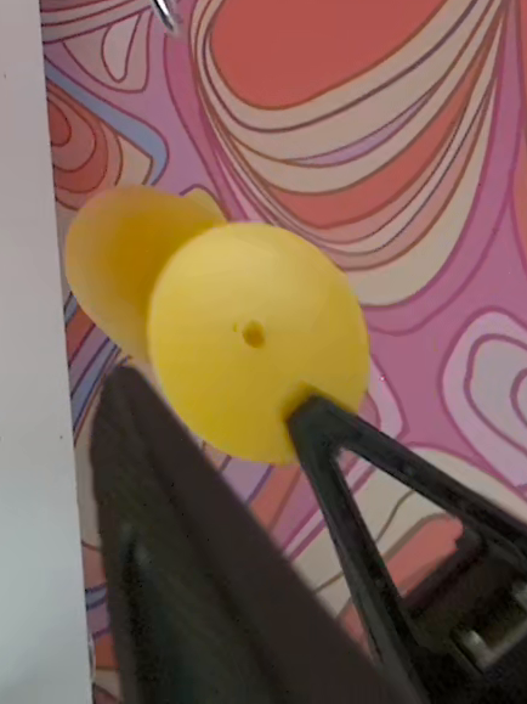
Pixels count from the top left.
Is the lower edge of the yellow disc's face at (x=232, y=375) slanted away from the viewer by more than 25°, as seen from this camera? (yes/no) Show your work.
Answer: Normal (right, down, forward): [0.32, 0.22, -0.92]
Result: no
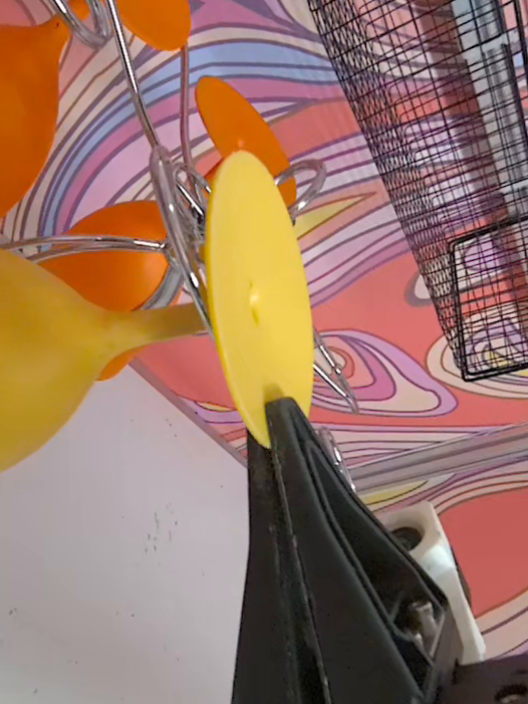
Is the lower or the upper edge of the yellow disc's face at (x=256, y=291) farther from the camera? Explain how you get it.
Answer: Normal (right, down, forward): [0.92, -0.11, -0.38]
Result: upper
